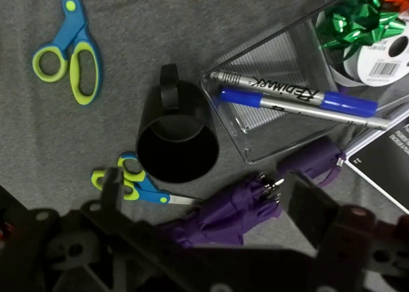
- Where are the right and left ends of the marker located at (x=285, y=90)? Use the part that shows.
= (x=375, y=112) and (x=210, y=72)
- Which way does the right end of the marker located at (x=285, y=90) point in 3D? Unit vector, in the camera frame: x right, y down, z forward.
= x=0.93, y=0.32, z=-0.19
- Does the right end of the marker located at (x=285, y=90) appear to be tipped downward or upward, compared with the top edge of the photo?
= down
